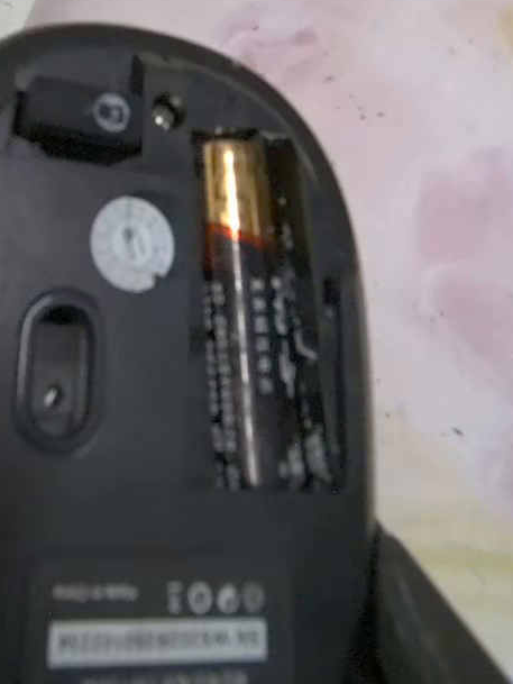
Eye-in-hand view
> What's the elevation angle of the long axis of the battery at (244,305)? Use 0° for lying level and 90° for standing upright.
1°.
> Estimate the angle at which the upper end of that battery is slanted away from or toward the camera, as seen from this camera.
Away by 12°.
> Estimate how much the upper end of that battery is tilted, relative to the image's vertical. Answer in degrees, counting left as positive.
3
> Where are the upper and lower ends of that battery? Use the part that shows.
(234,135) and (254,488)
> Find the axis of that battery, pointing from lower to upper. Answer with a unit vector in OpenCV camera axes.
x=-0.05, y=-0.99, z=0.15
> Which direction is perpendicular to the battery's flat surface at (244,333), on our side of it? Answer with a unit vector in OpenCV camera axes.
x=0.51, y=-0.15, z=-0.85
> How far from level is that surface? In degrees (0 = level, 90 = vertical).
28°.
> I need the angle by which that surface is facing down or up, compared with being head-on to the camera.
Up by 11°.
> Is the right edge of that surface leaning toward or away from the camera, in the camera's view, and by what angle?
Away by 30°.
